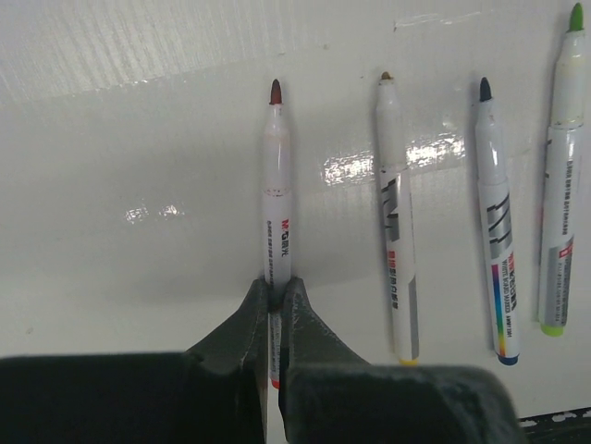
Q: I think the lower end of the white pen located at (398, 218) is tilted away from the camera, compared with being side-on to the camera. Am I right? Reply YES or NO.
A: YES
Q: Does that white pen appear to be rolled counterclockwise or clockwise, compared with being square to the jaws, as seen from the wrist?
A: counterclockwise
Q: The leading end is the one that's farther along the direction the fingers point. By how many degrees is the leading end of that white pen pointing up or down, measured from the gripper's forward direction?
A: up by 69°
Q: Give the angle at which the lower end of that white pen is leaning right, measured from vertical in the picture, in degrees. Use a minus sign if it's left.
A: 4
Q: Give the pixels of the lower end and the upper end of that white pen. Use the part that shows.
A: (408, 364) and (386, 72)
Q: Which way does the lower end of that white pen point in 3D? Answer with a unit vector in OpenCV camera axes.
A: (0.19, 0.88, 0.44)
